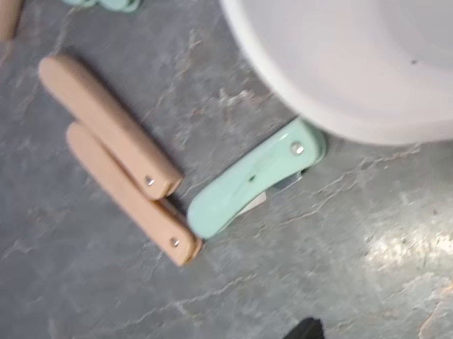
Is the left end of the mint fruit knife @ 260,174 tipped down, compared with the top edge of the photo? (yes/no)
yes
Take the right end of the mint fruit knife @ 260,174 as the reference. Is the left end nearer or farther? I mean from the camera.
farther
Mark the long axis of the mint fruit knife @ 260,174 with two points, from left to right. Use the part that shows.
189,227 and 319,130
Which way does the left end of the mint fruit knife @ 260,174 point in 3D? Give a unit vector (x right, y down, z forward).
[-0.53, 0.47, 0.70]
